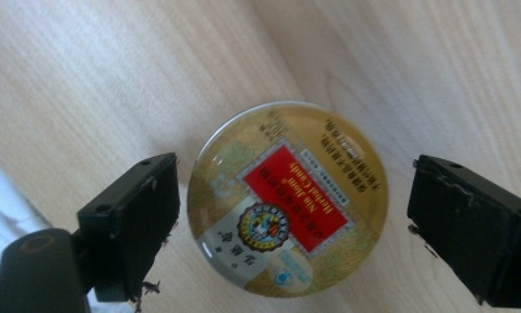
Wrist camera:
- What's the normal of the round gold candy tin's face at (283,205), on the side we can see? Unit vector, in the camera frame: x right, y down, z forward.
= x=0.03, y=0.19, z=-0.98
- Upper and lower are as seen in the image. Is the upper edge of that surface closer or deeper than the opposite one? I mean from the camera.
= Closer.
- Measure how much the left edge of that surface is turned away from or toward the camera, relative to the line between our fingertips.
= Toward by 2 deg.
